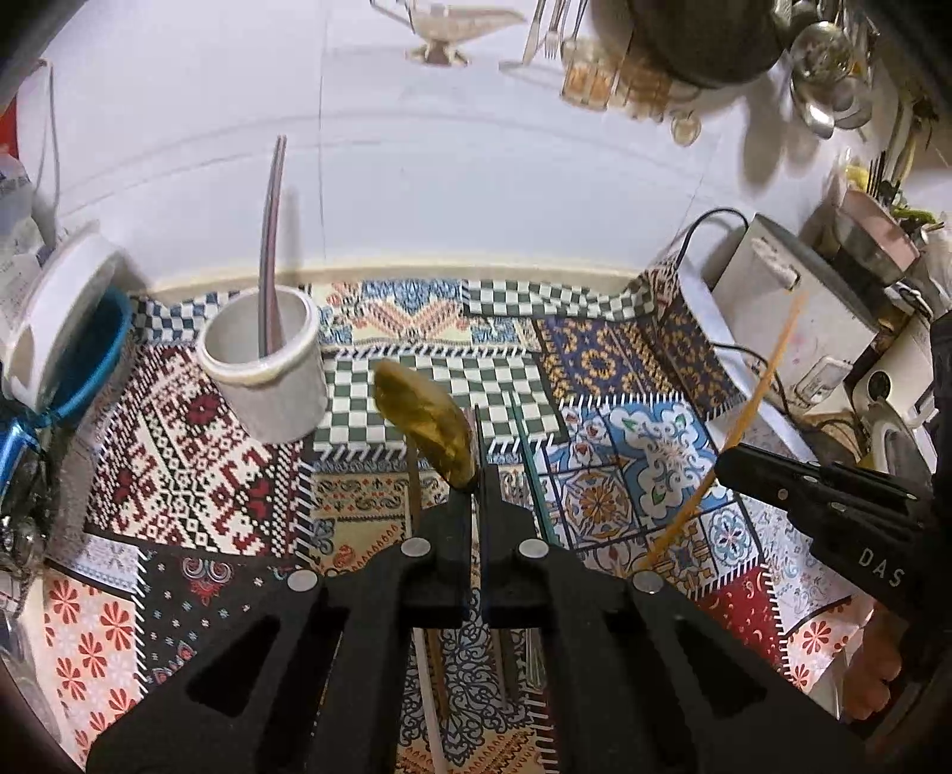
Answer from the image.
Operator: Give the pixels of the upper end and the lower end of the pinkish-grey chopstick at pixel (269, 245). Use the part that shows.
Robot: (282, 136) and (269, 356)
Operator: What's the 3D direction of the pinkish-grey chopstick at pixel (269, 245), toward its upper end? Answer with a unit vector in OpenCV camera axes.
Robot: x=0.01, y=-0.98, z=-0.19
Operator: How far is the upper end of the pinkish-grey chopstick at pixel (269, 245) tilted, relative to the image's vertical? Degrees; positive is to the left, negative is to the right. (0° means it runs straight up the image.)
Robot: -3
